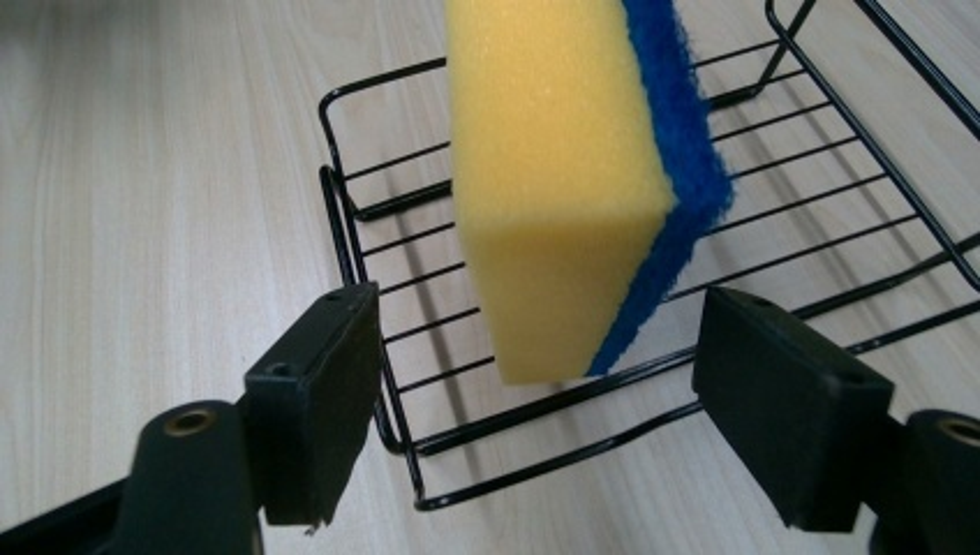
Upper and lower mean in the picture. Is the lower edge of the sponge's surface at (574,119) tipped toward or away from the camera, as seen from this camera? toward
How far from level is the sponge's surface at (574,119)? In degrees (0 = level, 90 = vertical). 1°
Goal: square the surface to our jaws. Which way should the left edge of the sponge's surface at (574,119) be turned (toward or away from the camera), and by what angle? turn it toward the camera by 5°
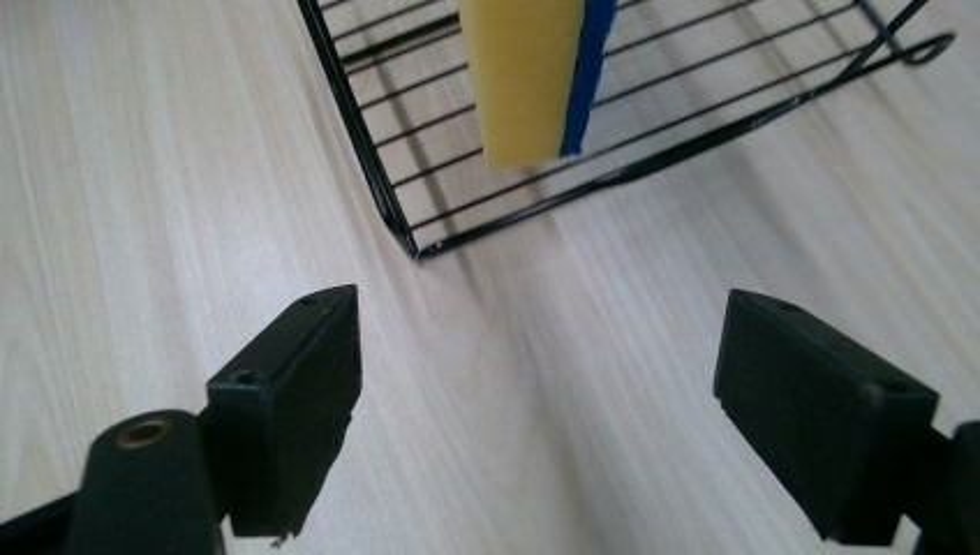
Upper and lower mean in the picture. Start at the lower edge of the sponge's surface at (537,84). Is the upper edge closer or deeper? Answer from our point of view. closer
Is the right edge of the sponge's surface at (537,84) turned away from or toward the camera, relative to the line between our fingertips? away
